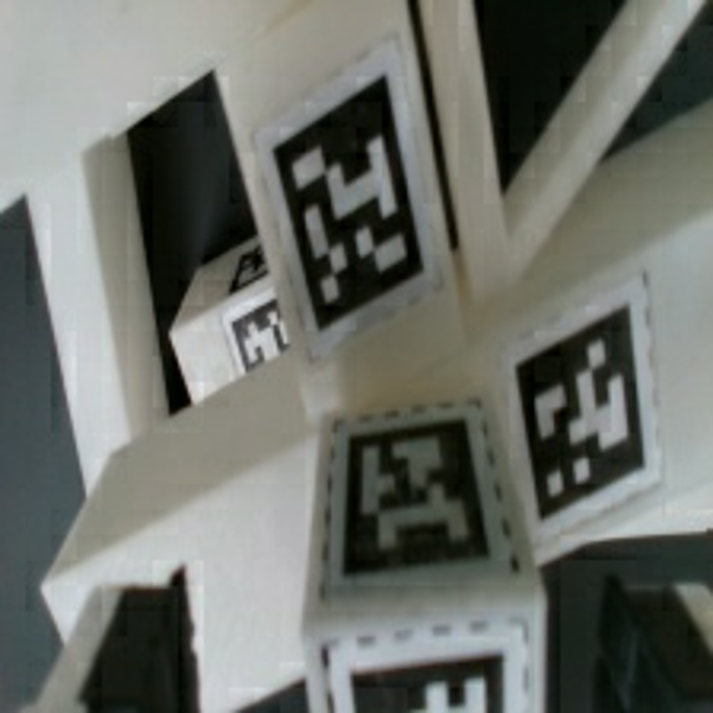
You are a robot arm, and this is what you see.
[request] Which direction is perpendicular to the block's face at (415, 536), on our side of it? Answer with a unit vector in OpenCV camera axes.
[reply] [-0.12, -0.90, -0.41]
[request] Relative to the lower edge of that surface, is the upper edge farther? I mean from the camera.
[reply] yes
